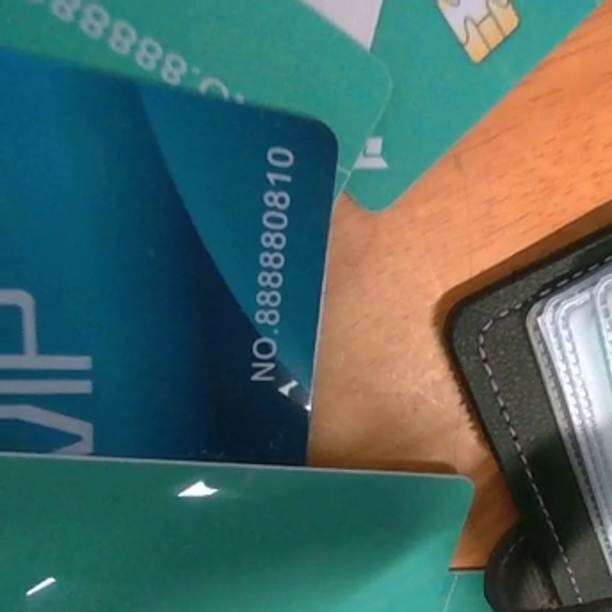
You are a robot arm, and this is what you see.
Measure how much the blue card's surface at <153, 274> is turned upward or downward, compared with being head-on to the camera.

down by 13 degrees

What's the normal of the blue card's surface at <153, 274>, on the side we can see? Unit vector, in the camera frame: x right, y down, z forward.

x=0.26, y=0.26, z=-0.93

